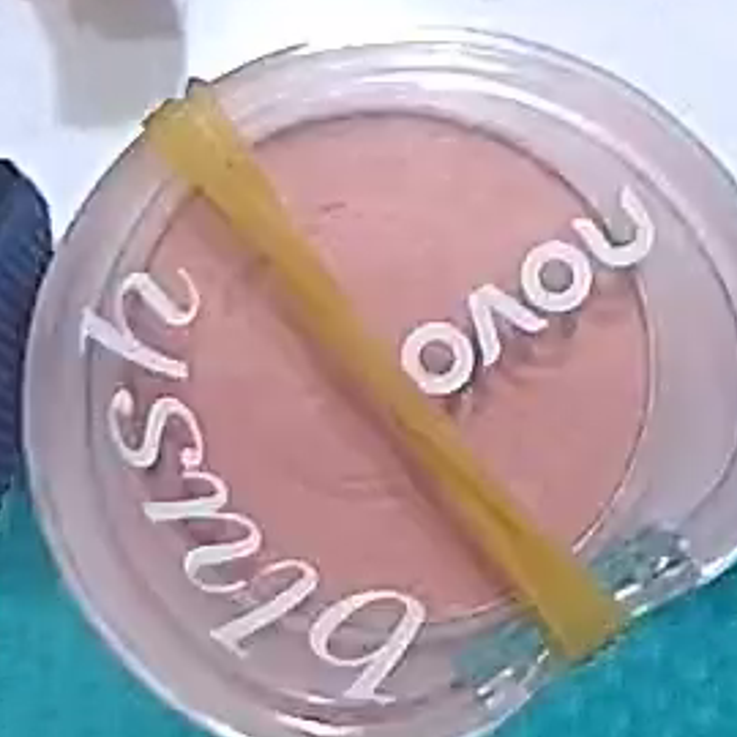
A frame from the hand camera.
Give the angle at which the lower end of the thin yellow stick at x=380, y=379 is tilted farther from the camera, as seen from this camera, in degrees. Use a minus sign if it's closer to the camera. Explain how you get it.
Ends: lower x=599, y=649; upper x=170, y=100
Axis, upper to lower (right, down, forward): x=0.60, y=0.79, z=-0.09
Result: -5
